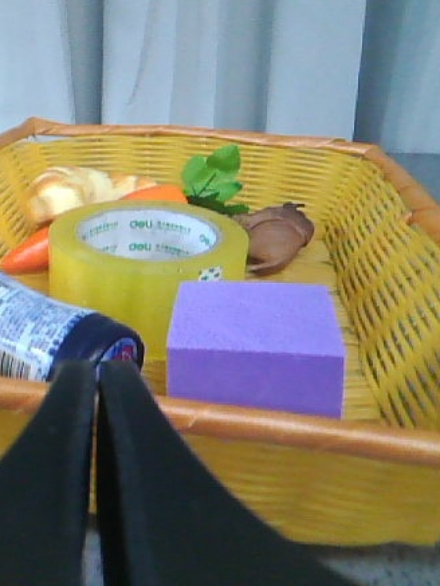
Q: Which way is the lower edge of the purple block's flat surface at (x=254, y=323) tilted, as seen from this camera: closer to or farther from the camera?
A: closer to the camera
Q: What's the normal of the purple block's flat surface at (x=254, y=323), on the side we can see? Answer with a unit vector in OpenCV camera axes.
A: (0.04, -0.90, -0.44)
